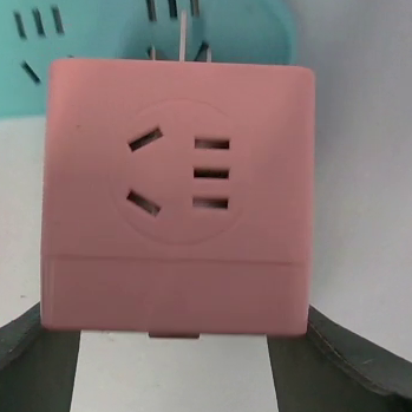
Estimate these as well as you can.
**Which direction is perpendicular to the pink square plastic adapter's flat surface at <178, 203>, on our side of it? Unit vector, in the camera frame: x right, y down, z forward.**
[0.06, -0.04, -1.00]

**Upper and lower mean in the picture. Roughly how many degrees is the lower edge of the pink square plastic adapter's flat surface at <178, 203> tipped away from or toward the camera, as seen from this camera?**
2 degrees toward the camera

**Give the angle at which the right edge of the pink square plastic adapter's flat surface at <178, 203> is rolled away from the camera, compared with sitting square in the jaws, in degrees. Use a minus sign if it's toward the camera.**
1

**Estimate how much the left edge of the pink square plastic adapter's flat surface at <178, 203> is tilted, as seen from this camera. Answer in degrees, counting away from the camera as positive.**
0

